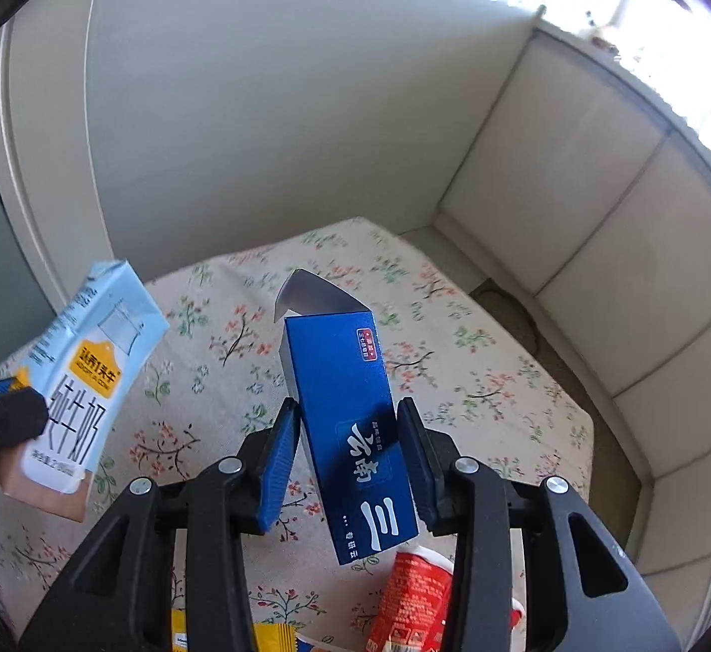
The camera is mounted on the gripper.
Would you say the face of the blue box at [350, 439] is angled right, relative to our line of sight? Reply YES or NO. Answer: YES
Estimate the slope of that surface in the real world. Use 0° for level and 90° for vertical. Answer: 16 deg
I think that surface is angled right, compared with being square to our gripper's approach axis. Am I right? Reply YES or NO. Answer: YES
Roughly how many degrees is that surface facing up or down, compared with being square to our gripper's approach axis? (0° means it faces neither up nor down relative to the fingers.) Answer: 32 deg up
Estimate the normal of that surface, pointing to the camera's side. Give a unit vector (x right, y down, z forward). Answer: (0.29, -0.30, -0.91)
